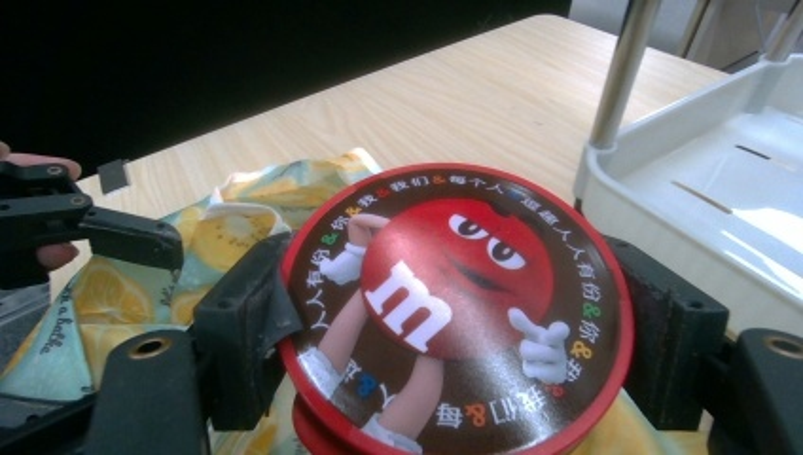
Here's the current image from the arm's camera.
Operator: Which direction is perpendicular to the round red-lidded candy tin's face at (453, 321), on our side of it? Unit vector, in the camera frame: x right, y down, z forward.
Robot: (0.01, -0.61, -0.79)
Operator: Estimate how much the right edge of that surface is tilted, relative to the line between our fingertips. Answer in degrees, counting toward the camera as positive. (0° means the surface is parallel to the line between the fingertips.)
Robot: 0
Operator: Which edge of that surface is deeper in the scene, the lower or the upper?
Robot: the upper edge
